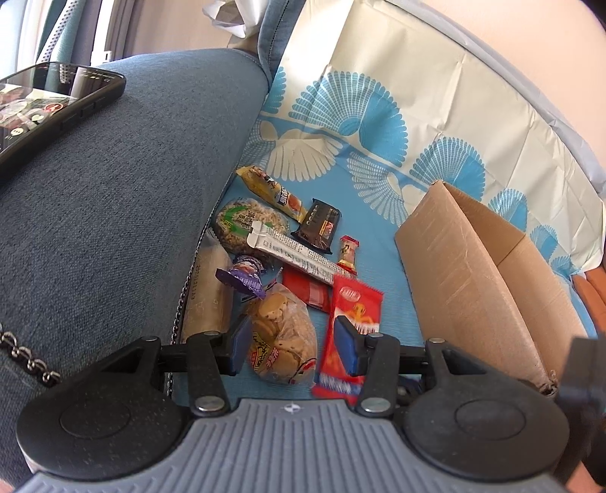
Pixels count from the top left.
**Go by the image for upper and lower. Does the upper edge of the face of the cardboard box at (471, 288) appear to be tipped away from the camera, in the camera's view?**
Yes.

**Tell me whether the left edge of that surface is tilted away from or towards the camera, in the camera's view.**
Away from the camera.

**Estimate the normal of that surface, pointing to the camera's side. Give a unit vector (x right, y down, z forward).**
[-0.94, -0.26, -0.24]

